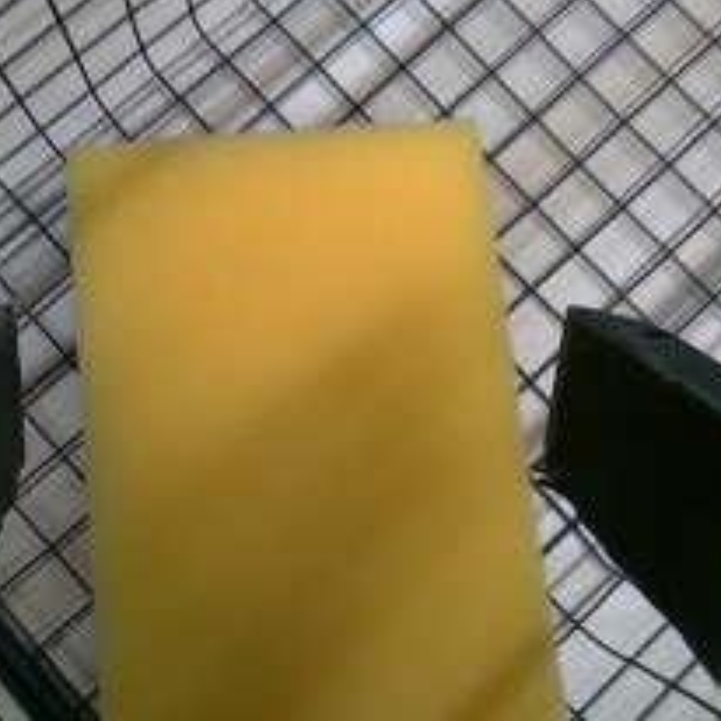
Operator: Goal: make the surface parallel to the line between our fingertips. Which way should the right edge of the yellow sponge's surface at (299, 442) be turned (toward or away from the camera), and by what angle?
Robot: turn it 1 degree toward the camera
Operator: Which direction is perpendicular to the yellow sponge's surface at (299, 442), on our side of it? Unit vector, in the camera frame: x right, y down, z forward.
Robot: x=0.19, y=-0.10, z=-0.98
